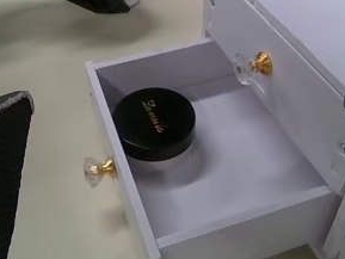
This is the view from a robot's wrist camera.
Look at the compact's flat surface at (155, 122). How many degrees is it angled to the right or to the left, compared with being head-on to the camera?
2 degrees left
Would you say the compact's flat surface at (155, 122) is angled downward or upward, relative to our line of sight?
up
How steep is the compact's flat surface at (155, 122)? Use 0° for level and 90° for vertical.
5 degrees
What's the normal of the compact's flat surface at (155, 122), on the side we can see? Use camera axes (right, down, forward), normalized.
[0.00, -0.62, -0.79]
